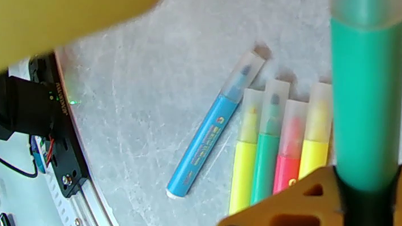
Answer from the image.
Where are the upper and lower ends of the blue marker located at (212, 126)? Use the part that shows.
(255, 52) and (172, 198)
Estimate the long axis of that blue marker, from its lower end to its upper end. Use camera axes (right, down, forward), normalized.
x=0.48, y=-0.81, z=-0.33
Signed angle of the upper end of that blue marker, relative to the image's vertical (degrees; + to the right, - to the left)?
30
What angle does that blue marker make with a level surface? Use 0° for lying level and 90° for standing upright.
0 degrees
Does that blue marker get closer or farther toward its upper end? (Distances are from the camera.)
closer
